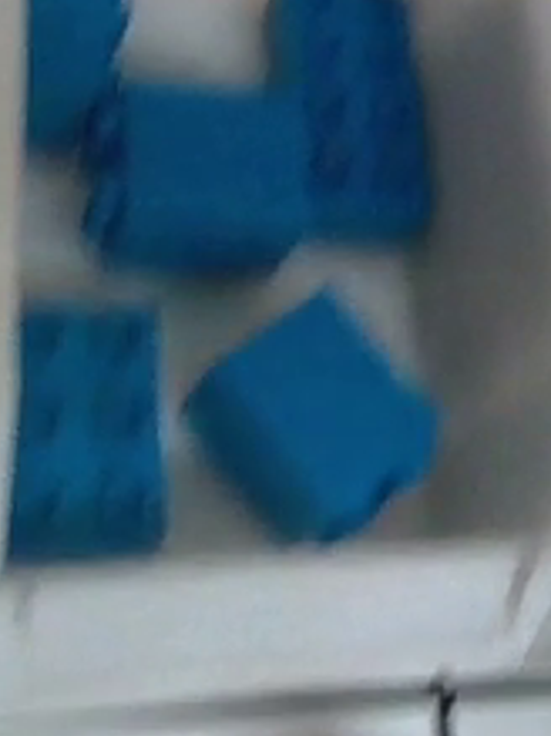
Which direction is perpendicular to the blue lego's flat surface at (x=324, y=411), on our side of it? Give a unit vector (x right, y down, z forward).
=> [0.26, -0.29, -0.92]
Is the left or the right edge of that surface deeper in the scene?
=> right
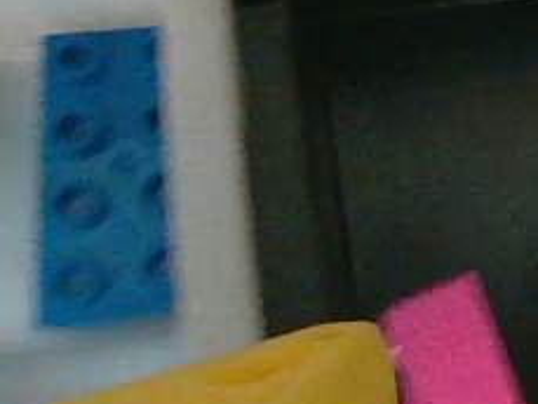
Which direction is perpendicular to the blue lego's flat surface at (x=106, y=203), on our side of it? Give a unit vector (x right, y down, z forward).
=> [-0.16, -0.19, -0.97]
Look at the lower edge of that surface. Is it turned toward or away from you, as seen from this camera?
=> toward
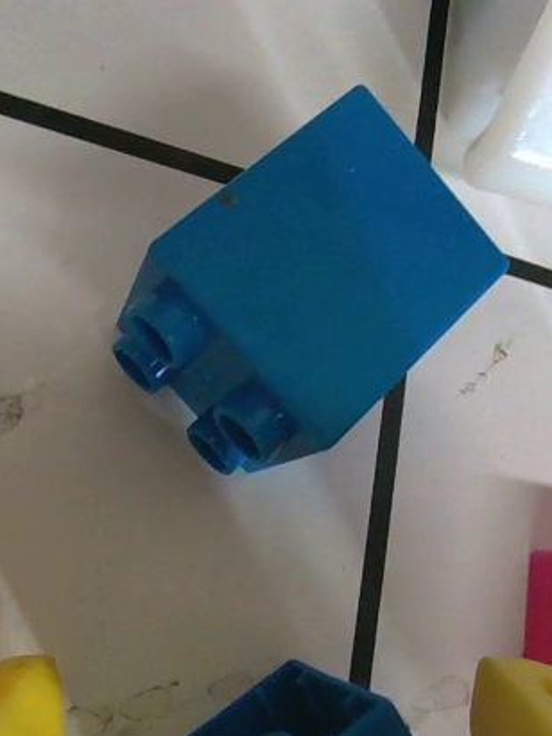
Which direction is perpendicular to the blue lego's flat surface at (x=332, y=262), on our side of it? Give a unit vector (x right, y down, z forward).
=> [0.32, -0.22, -0.92]
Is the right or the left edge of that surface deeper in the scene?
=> right
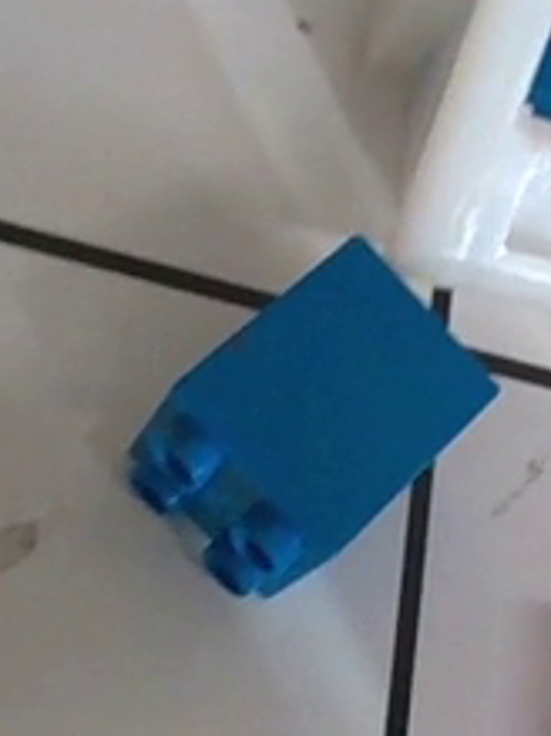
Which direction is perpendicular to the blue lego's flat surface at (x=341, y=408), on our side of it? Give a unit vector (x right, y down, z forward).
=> [0.28, -0.33, -0.90]
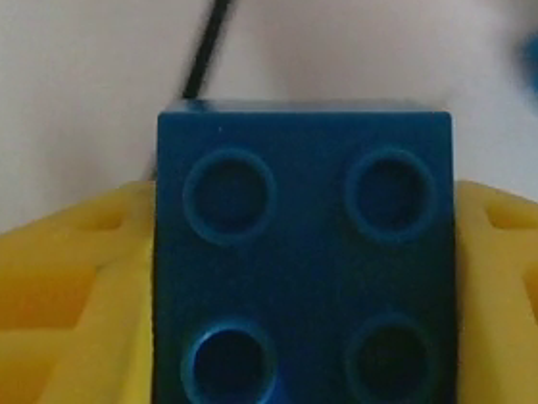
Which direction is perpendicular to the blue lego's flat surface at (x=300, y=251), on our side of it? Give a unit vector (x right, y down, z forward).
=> [0.01, 0.04, -1.00]
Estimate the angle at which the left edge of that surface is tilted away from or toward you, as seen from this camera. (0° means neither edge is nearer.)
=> 3° toward
